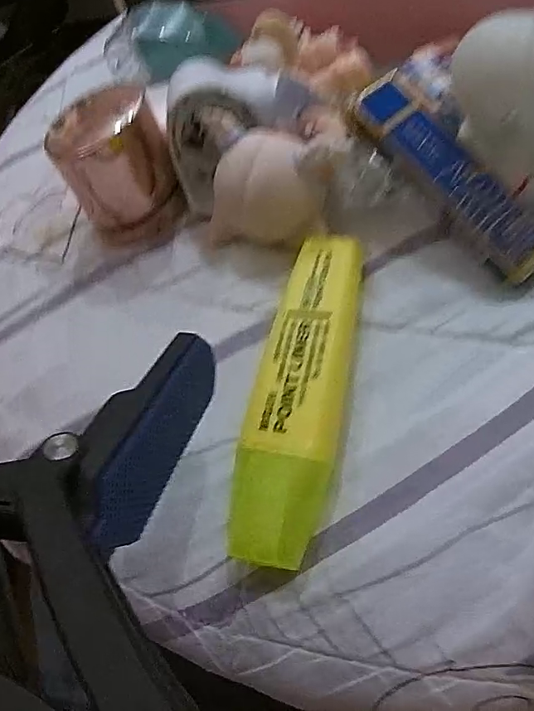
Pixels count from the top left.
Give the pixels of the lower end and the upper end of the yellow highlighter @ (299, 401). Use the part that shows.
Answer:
(264, 566) and (339, 234)
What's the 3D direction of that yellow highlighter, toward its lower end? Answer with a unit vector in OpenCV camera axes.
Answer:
[-0.26, 0.85, -0.45]
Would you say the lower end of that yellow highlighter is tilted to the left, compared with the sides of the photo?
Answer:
yes
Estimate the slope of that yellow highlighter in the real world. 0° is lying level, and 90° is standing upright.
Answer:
5°
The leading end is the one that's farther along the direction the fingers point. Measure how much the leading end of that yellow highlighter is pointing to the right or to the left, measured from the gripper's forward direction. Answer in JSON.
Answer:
{"direction": "right", "degrees": 6}
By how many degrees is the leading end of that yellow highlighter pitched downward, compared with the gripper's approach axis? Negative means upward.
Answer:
-28
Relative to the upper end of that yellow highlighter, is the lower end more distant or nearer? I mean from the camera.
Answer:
nearer
